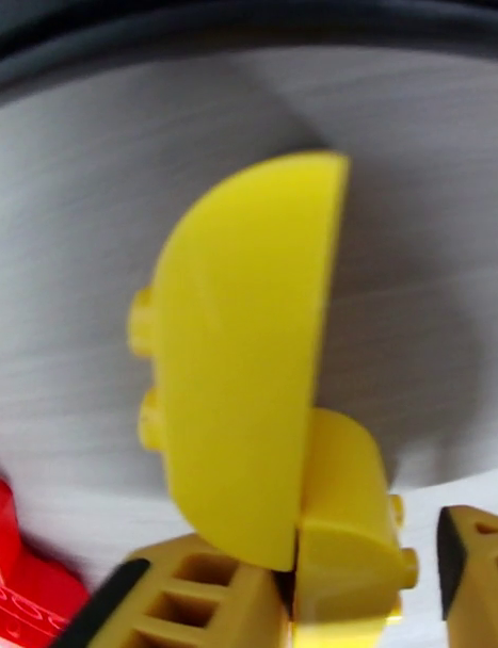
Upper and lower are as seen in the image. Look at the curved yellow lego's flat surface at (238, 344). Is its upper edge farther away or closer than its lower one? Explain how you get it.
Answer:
Normal (right, down, forward): x=-0.21, y=0.39, z=-0.90
Result: closer
